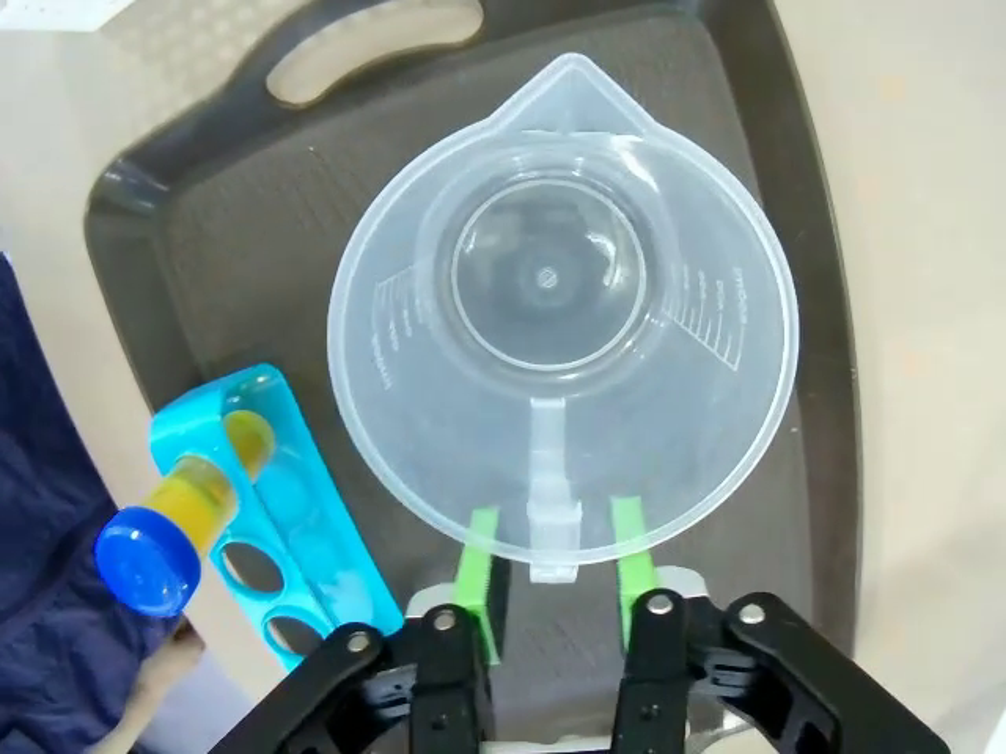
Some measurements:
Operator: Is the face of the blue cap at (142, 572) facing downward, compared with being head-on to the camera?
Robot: Yes
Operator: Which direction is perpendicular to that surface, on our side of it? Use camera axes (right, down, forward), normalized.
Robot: x=0.10, y=0.26, z=-0.96
